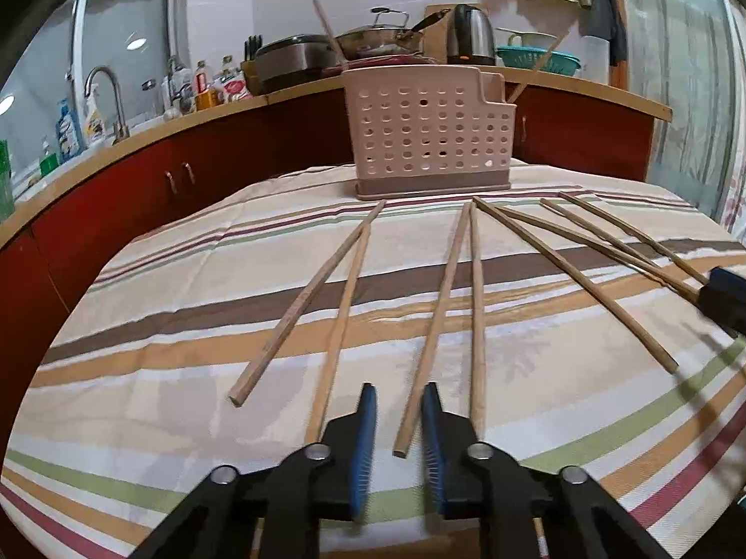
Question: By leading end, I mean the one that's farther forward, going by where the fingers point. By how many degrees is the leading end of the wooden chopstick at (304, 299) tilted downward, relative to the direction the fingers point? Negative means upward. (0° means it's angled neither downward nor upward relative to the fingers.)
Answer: -28

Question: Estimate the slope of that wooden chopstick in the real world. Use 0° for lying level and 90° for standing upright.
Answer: 0°

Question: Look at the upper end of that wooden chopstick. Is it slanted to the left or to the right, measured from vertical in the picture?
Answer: to the right

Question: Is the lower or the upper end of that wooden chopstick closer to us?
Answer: the lower end

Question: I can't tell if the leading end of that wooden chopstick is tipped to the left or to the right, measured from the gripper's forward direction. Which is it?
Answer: to the right

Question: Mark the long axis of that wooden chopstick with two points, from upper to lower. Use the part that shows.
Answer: (384, 200) and (233, 404)

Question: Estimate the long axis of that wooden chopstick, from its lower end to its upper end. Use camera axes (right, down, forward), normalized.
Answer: [0.32, -0.57, 0.75]

